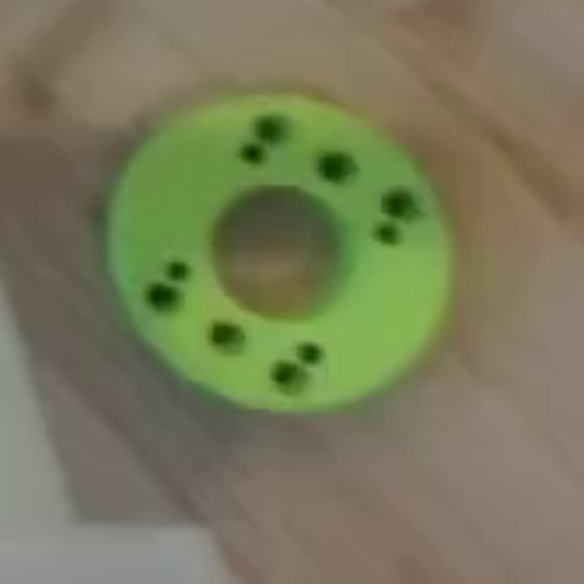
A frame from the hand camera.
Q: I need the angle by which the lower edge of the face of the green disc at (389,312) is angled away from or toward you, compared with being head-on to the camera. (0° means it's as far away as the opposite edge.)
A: 2 degrees away from me.
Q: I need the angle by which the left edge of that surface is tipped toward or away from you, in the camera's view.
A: 19 degrees toward me.
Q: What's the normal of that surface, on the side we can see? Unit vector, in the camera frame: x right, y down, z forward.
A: (0.26, 0.02, -0.96)
